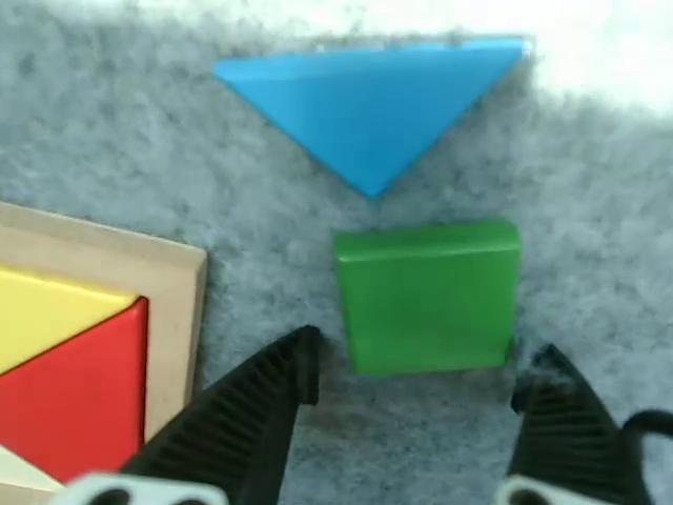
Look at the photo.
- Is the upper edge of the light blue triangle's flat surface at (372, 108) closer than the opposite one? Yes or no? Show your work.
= Normal (right, down, forward): [-0.08, 0.53, -0.84]
Result: yes
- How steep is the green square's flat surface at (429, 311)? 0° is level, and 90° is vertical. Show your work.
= Normal (right, down, forward): [-0.06, 0.56, -0.82]
Up: [-0.07, 0.54, -0.84]
Result: 2 deg
